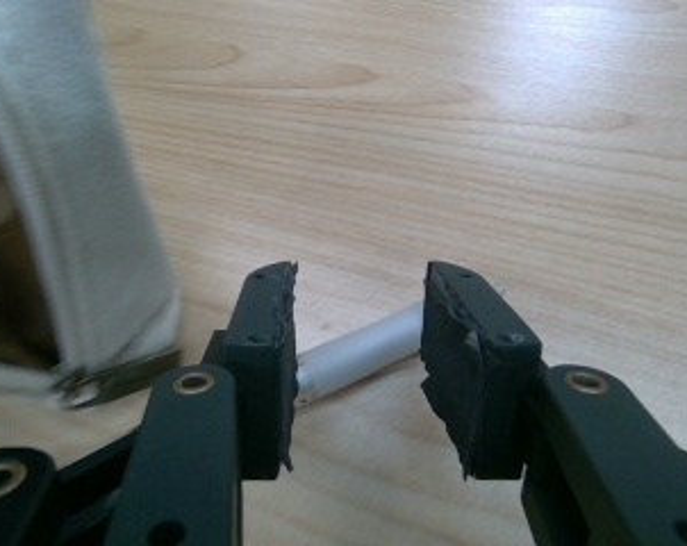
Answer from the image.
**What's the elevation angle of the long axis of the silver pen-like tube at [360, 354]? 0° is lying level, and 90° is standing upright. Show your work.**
Ends: right [432, 320]; left [288, 388]
Axis, left to right (right, down, forward): x=0.90, y=-0.41, z=0.17
Up: x=-0.03, y=-0.43, z=-0.90
Result: 0 deg

